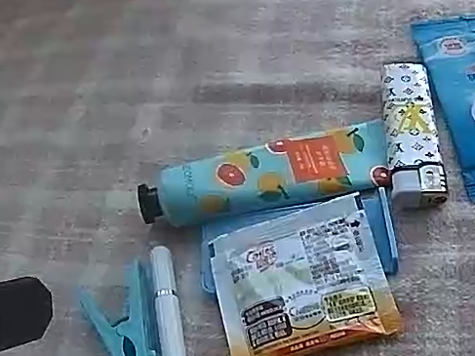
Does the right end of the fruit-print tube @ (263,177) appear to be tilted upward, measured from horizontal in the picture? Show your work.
Ends: right (387,148); left (140,209)
Result: Yes
